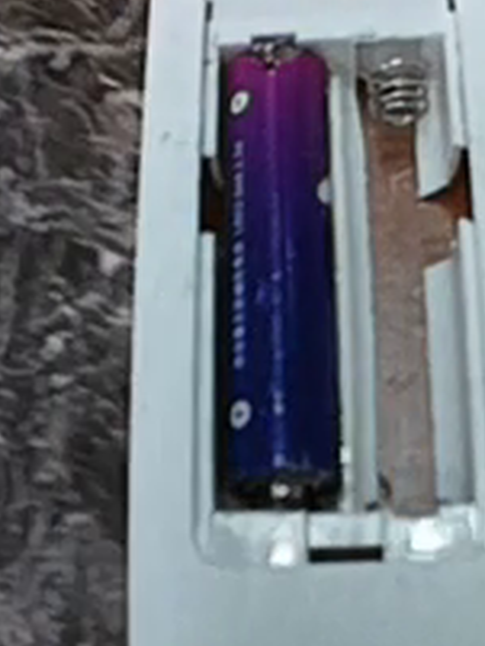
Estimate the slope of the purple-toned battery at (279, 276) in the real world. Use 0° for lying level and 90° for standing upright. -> 4 deg.
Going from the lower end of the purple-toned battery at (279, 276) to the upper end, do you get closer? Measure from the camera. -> Nope.
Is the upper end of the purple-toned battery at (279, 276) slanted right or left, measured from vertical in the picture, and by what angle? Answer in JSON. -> {"direction": "none", "degrees": 0}
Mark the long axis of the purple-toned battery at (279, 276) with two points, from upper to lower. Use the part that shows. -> (280, 46) and (279, 506)
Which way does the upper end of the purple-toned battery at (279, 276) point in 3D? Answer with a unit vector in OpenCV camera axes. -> x=0.01, y=-0.92, z=0.39
